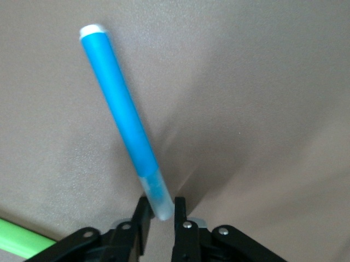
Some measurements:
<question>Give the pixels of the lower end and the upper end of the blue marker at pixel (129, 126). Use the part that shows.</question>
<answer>(168, 218) and (87, 25)</answer>
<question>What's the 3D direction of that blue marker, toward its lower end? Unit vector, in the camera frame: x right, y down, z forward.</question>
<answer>(0.34, 0.92, 0.22)</answer>
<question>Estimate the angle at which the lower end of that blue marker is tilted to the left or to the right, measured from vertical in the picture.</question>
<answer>23 degrees right</answer>
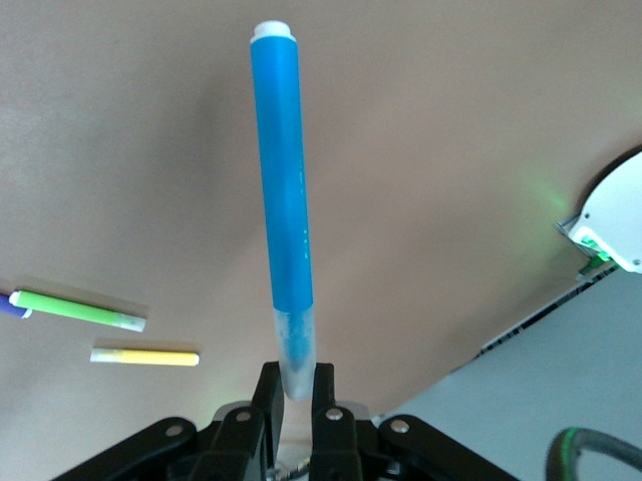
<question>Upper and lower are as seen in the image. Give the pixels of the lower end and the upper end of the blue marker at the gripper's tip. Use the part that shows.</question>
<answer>(303, 399) and (270, 21)</answer>
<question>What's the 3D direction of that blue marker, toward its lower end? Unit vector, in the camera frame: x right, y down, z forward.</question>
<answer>(0.06, 0.95, 0.30)</answer>
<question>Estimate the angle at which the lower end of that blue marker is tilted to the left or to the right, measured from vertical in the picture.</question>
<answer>5 degrees right</answer>
